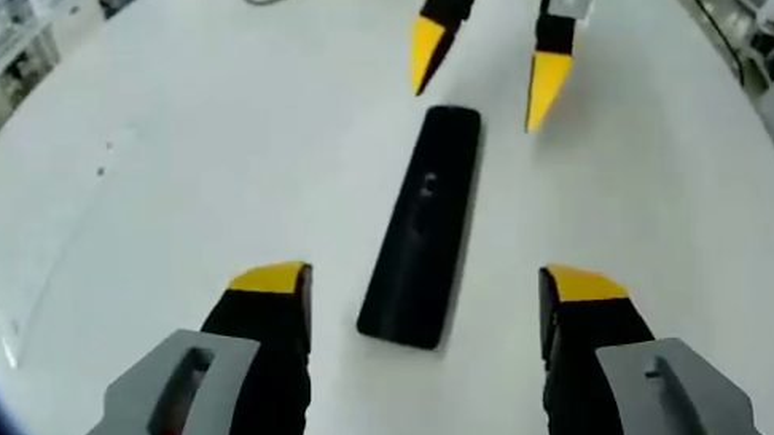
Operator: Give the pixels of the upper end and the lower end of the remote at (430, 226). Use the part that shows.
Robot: (458, 106) and (399, 345)
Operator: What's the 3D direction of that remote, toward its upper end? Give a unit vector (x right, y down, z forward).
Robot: [0.29, -0.85, 0.44]
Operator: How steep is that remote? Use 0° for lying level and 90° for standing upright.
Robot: 0 degrees.
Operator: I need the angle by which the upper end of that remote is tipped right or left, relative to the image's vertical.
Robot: Right by 14 degrees.
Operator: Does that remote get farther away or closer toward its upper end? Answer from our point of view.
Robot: Farther away.
